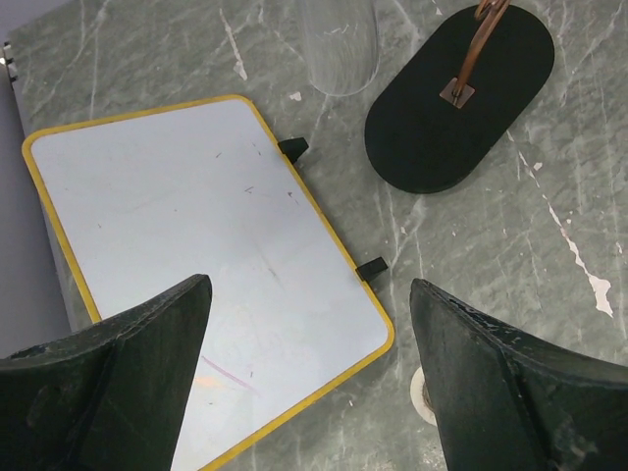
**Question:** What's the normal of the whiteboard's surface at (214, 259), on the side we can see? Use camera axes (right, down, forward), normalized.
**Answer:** [0.34, -0.45, -0.83]

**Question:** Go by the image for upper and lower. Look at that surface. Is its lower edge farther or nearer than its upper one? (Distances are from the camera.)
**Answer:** nearer

